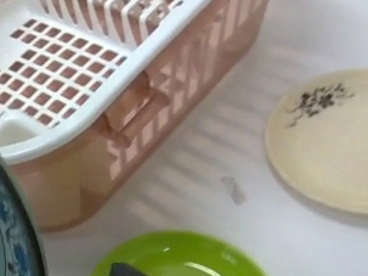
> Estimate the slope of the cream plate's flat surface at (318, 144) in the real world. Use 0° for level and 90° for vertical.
1°
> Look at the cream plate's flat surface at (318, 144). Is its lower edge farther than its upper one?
no
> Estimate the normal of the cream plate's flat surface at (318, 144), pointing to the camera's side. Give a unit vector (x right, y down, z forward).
x=0.01, y=-0.59, z=-0.80
